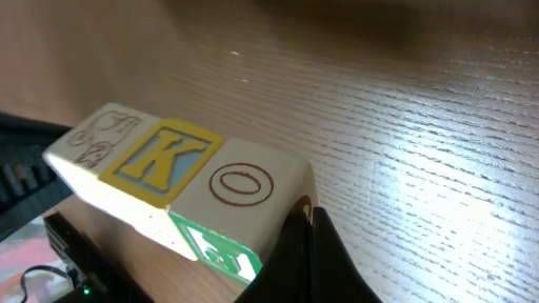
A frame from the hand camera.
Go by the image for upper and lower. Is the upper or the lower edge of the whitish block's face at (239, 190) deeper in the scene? Upper
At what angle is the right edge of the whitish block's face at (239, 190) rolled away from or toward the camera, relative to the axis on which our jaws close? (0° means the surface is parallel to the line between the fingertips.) Toward by 7°
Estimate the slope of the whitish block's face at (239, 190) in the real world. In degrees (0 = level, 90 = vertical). 67°
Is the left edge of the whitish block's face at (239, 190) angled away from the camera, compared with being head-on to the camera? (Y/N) Y
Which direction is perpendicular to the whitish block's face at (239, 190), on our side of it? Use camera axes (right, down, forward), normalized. (-0.18, -0.65, -0.74)
